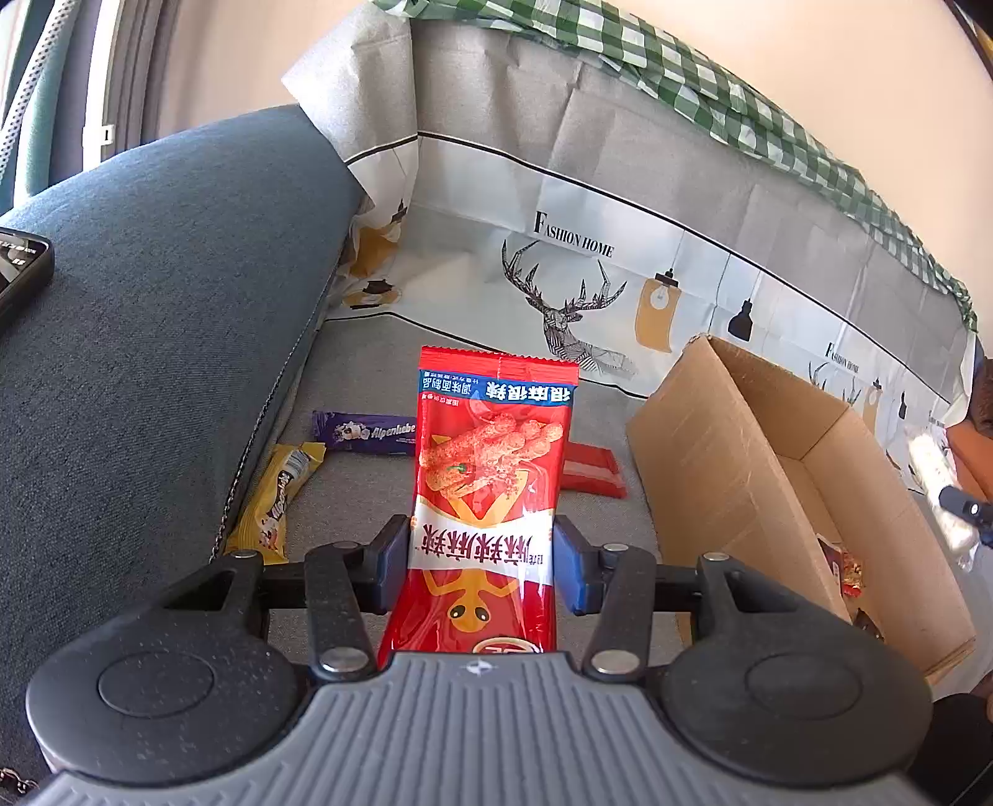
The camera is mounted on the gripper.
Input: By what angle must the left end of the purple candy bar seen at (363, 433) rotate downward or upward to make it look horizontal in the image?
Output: turn it down by 4 degrees
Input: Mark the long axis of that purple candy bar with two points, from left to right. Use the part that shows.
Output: (311, 429) and (416, 437)
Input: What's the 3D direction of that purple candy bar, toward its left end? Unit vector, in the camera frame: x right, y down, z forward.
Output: [-0.93, -0.09, -0.37]
